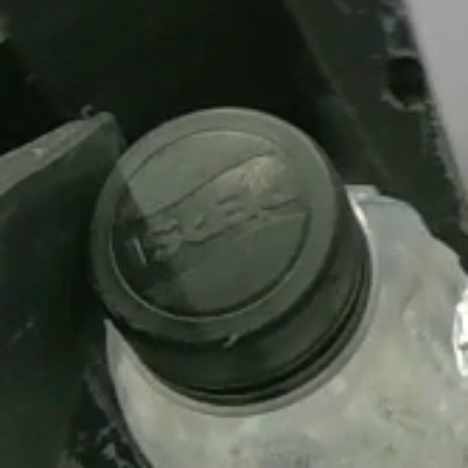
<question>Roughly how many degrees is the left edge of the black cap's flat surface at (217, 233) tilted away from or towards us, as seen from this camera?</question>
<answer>Away from us by 16°</answer>
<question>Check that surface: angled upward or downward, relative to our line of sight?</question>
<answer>Upward</answer>
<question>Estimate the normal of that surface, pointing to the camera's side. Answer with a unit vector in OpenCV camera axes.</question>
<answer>(-0.25, -0.26, -0.93)</answer>
